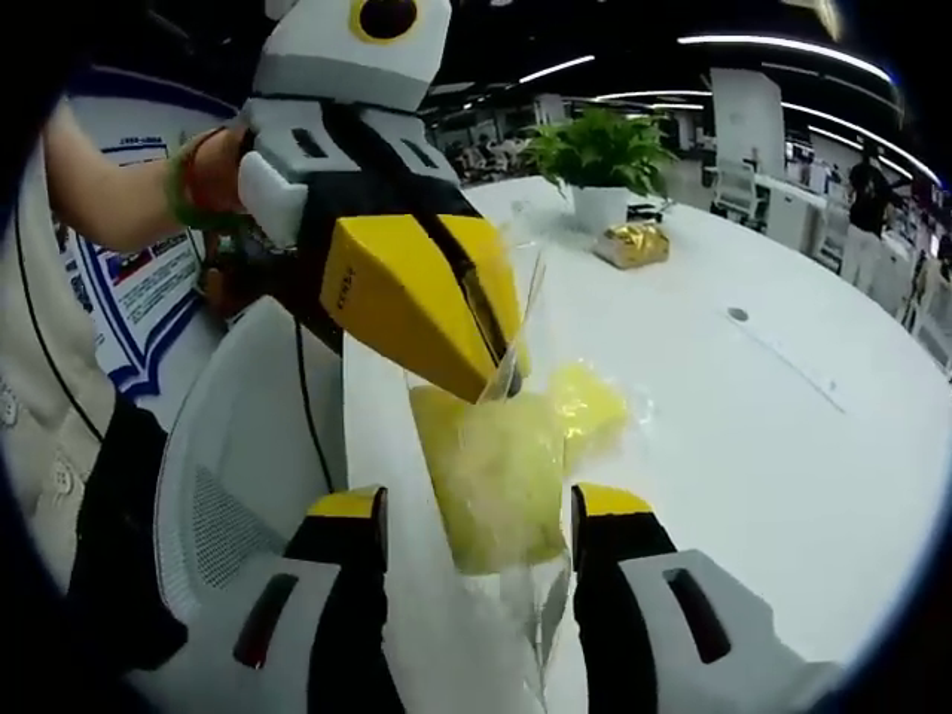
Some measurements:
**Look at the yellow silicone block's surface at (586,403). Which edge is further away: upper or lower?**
Upper.

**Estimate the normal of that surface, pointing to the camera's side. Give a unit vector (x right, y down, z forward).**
[-0.16, -0.77, -0.61]

